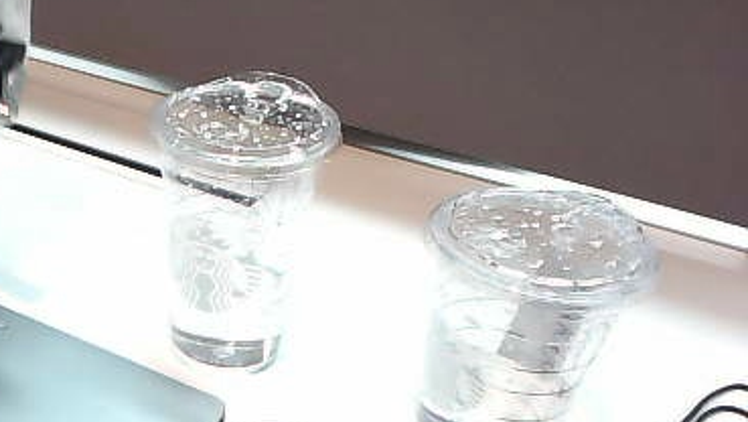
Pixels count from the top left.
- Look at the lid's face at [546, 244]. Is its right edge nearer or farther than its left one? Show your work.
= Normal (right, down, forward): [0.11, -0.82, -0.56]
Result: farther
